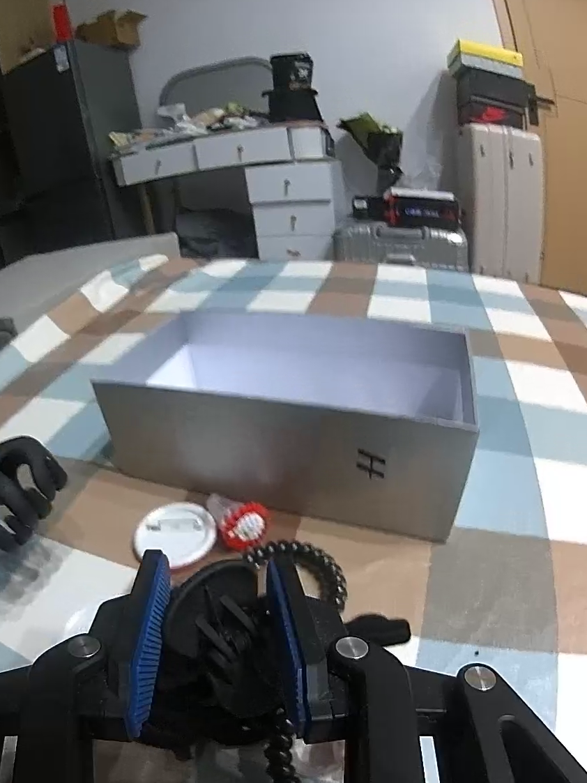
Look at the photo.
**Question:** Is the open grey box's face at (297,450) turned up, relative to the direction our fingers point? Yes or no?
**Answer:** No.

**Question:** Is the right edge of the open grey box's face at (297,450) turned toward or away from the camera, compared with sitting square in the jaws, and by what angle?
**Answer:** Toward by 26°.

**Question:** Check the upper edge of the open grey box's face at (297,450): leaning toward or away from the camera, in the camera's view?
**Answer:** Toward.

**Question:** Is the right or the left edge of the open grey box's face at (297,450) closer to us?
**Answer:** Right.

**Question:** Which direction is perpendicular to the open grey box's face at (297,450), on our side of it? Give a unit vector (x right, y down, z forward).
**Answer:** [-0.31, 0.50, -0.81]

